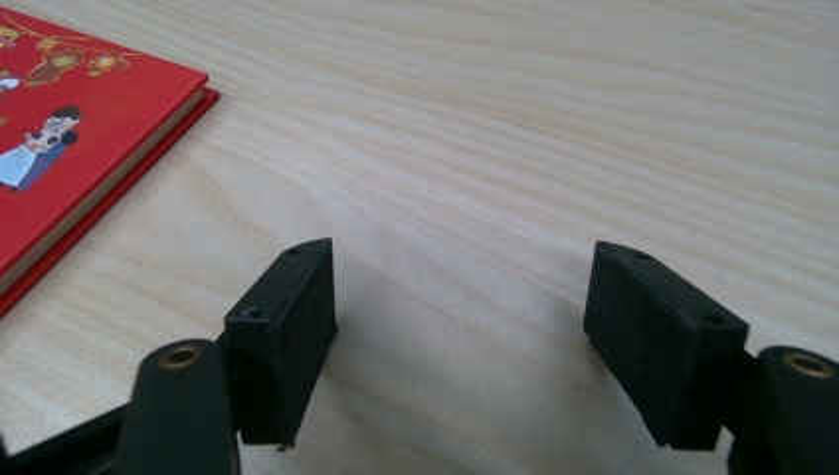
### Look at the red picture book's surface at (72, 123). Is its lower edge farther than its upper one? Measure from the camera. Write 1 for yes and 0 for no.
0

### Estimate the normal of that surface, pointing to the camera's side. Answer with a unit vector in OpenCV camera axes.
x=0.01, y=-0.51, z=-0.86

